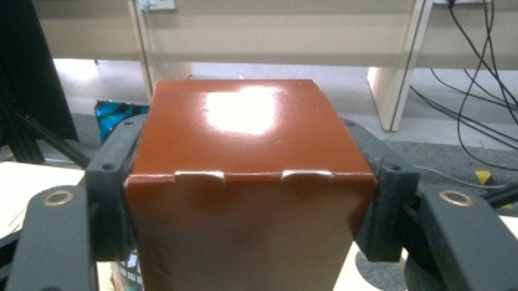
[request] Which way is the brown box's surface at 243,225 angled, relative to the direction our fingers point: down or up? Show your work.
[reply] Normal (right, down, forward): x=0.15, y=0.58, z=-0.80
Fingers: x=-0.16, y=-0.39, z=0.91
Result: down
